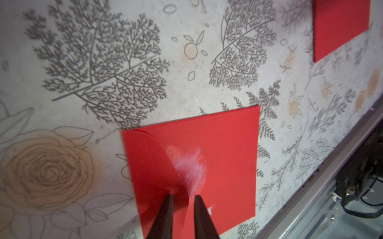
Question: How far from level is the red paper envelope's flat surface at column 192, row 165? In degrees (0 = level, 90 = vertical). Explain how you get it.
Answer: Normal (right, down, forward): x=0.45, y=0.17, z=-0.88
Up: x=0.43, y=0.18, z=-0.88
Result: 1°.

